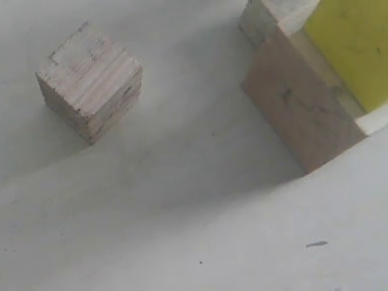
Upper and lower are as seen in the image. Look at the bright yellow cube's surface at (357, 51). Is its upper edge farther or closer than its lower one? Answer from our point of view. Closer.
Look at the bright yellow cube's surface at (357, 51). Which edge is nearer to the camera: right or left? Right.
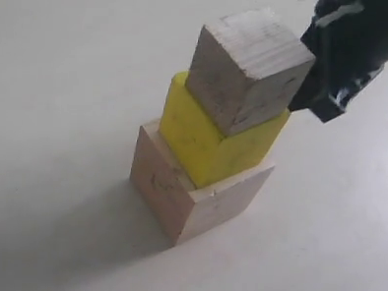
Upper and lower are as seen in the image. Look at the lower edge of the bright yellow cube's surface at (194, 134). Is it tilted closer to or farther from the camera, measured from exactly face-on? Farther.
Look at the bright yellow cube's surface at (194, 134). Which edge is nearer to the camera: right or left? Right.
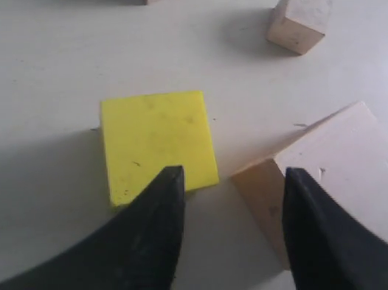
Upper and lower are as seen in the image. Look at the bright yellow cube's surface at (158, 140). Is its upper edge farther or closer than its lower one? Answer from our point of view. Farther.
